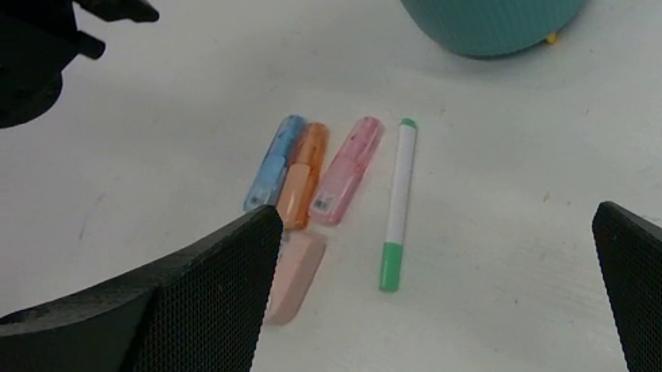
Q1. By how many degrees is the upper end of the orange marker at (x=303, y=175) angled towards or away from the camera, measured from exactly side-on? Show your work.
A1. Ends: upper (x=320, y=123); lower (x=287, y=229)
Axis, lower to upper (right, down, forward): [0.25, -0.91, 0.32]
Result: 19° away from the camera.

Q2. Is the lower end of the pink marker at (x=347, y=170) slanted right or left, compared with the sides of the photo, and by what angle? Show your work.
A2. Ends: lower (x=320, y=223); upper (x=373, y=117)
Result: 27° left.

